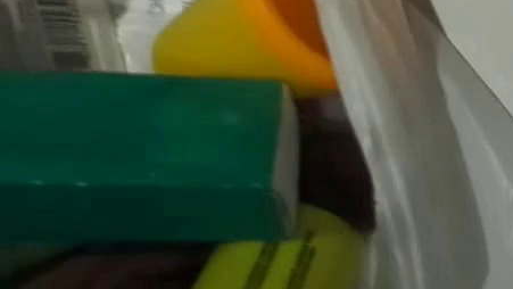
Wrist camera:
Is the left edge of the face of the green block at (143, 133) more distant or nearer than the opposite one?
More distant
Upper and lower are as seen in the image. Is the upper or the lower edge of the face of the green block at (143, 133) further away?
Upper
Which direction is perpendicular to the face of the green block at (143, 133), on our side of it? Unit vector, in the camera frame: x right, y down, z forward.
x=-0.15, y=-0.44, z=-0.88
